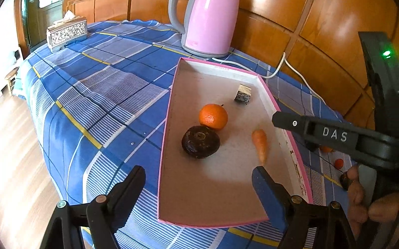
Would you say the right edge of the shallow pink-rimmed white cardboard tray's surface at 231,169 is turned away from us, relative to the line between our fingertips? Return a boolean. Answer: true
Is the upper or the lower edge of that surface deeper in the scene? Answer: upper
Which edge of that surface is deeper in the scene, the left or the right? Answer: right
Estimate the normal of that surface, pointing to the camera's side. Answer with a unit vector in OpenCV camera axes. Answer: [0.20, -0.64, -0.74]
